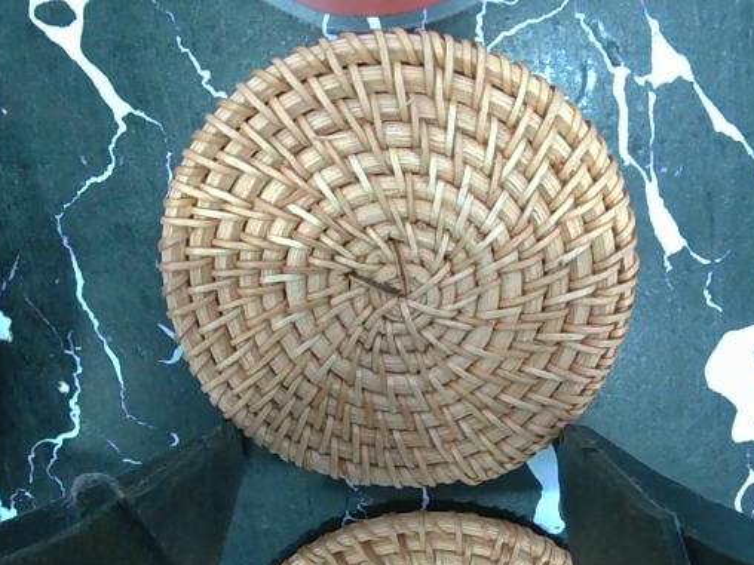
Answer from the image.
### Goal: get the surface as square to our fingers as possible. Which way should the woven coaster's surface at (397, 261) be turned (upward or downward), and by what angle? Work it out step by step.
Normal (right, down, forward): [-0.08, 0.21, -0.97]
Fingers: [0.04, -0.68, 0.73]
Result: Turn it 31 degrees downward

